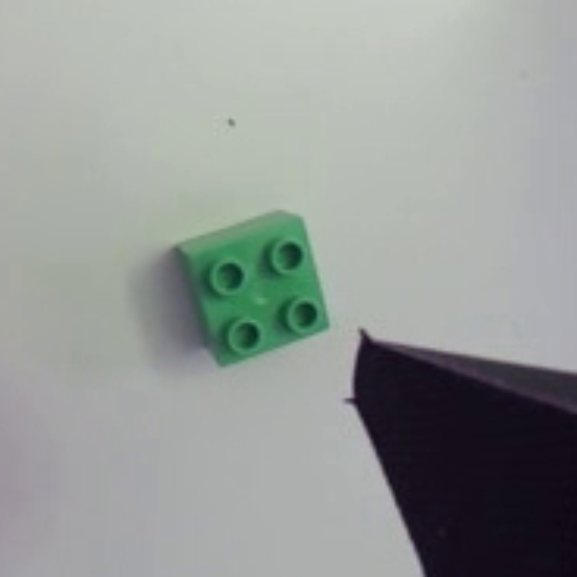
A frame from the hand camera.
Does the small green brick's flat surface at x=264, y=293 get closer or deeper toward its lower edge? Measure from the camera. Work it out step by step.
Normal (right, down, forward): [0.29, 0.16, -0.94]
Result: deeper

